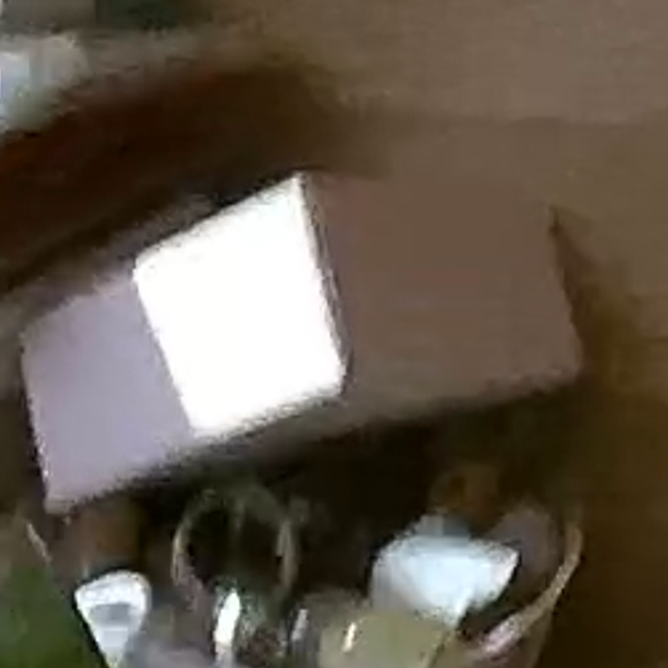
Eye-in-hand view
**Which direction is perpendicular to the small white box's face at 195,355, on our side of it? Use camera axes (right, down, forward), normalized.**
x=-0.62, y=0.08, z=-0.78

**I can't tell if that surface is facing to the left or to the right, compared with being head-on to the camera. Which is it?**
left

